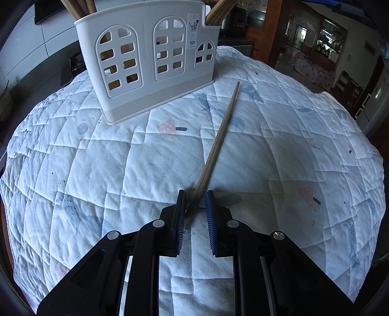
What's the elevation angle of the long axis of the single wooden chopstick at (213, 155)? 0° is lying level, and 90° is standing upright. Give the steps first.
Ends: upper (239, 81); lower (184, 229)
Axis, lower to upper (right, down, forward): [0.35, -0.77, 0.54]
Up: [0.05, -0.55, -0.83]
Result: 0°

